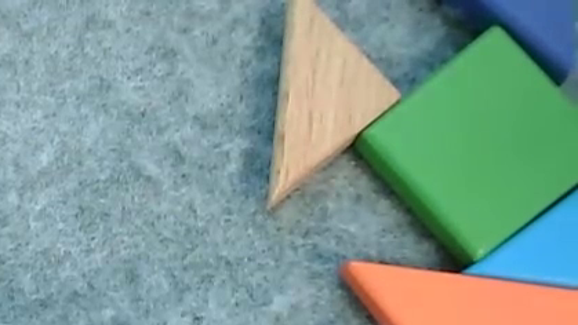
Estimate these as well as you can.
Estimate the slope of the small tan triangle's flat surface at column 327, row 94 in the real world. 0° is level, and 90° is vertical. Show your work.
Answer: Normal (right, down, forward): (0.13, -0.36, -0.92)
Up: (0.12, -0.34, -0.93)
Result: 1 degree.
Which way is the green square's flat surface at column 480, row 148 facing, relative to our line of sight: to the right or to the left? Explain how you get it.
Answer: Normal (right, down, forward): (0.10, -0.34, -0.94)
Result: To the right.
